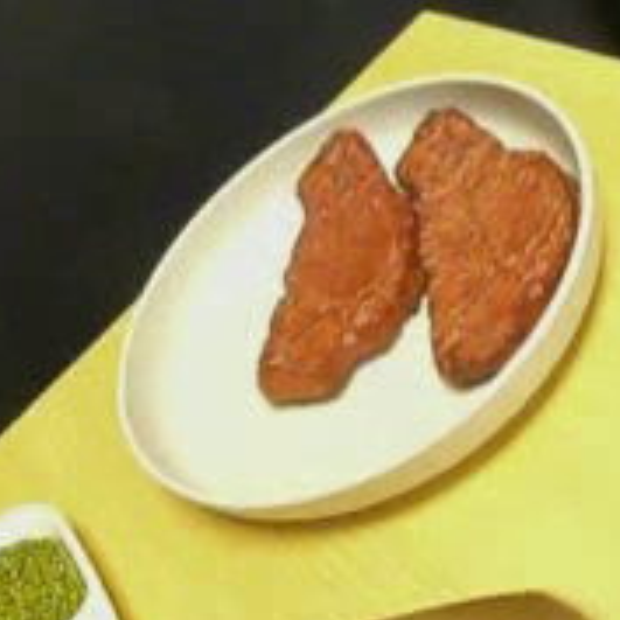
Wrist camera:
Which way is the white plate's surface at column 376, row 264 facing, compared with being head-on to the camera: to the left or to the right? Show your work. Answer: Normal (right, down, forward): (-0.63, -0.48, -0.61)
Result: Left.
